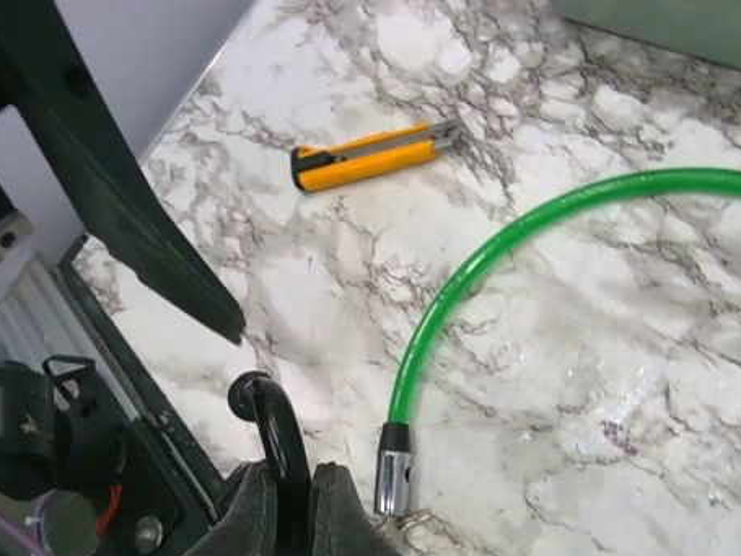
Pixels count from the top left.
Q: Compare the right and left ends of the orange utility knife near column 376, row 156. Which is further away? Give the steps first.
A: Ends: left column 292, row 177; right column 462, row 133
Axis, right to left (right, down, forward): (-0.90, 0.13, 0.43)
Result: Left
